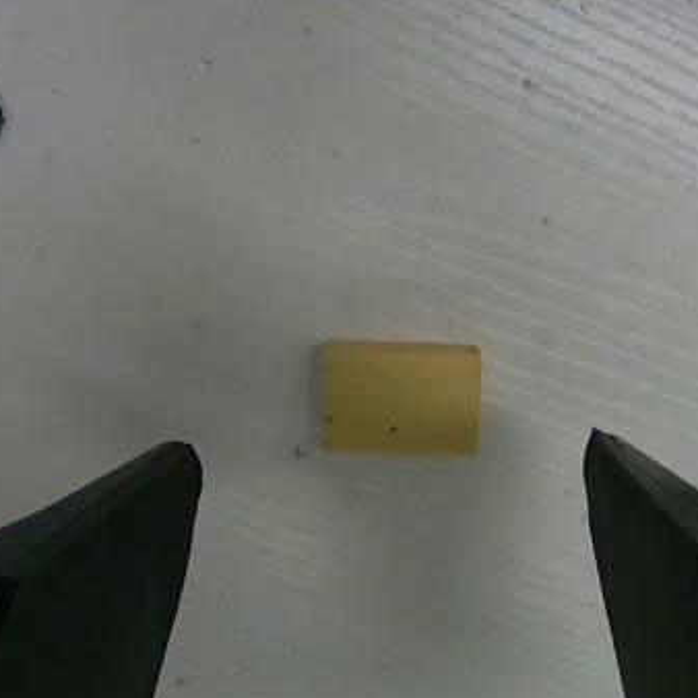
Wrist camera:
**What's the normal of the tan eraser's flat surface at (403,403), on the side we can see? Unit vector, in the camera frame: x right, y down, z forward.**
x=-0.06, y=0.11, z=-0.99

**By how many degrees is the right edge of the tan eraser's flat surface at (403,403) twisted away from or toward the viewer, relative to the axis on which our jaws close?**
2 degrees away from the viewer.

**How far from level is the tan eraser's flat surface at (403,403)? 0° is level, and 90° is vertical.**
6 degrees.

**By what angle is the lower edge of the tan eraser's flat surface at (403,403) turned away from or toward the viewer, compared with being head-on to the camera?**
10 degrees away from the viewer.

